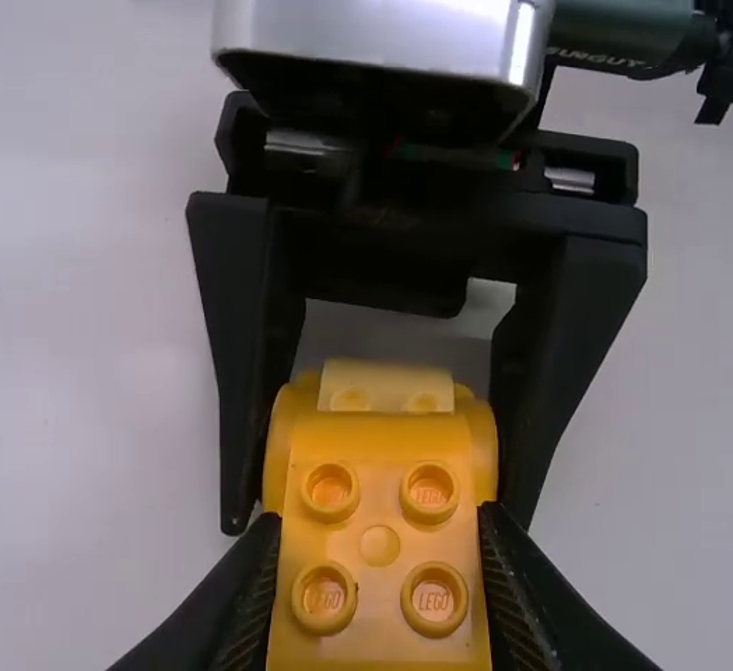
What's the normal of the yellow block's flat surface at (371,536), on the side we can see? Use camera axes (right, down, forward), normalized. [0.01, -0.60, -0.80]
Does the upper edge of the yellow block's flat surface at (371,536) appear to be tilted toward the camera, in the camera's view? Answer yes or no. No.
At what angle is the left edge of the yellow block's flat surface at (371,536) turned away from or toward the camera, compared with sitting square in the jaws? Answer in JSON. {"direction": "toward", "degrees": 1}
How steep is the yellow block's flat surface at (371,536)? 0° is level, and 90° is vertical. 3°.
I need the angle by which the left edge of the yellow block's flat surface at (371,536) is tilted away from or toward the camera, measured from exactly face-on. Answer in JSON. {"direction": "toward", "degrees": 1}
